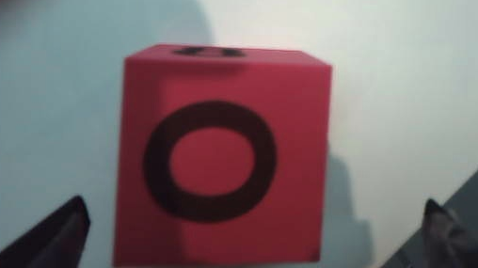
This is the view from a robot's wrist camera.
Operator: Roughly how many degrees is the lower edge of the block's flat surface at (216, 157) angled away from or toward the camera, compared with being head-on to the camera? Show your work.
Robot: Normal (right, down, forward): (0.03, 0.25, -0.97)
Result: Away from the camera by 17°
